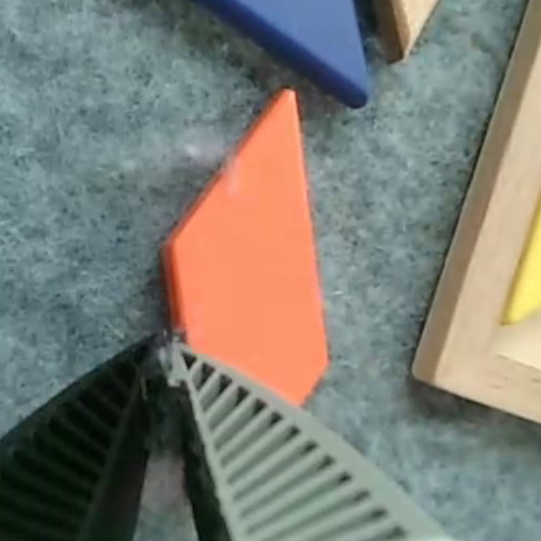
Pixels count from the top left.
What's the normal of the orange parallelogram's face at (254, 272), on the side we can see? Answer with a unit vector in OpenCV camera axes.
[0.34, 0.06, -0.94]
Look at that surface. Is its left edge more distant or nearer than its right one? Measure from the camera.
Nearer
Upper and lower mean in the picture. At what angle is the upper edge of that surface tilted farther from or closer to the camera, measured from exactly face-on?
Closer to the camera by 4°
